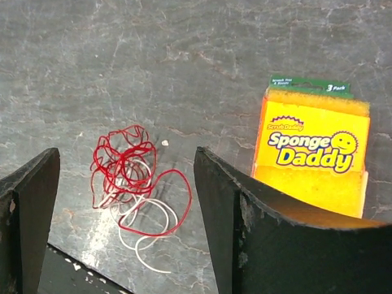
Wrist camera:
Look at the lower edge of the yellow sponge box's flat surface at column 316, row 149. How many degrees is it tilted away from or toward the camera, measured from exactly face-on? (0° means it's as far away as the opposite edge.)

toward by 7°

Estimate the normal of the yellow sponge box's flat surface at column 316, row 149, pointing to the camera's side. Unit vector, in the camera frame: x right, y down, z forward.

(-0.09, -0.12, -0.99)

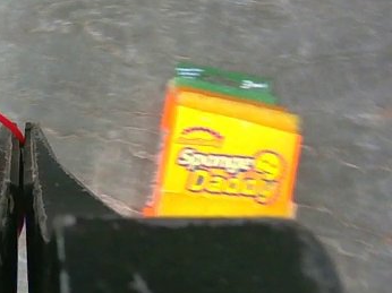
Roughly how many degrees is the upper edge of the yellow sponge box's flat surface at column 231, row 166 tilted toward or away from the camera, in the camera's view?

away by 2°

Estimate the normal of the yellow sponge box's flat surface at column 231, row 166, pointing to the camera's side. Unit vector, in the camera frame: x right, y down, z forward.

(0.23, -0.07, -0.97)

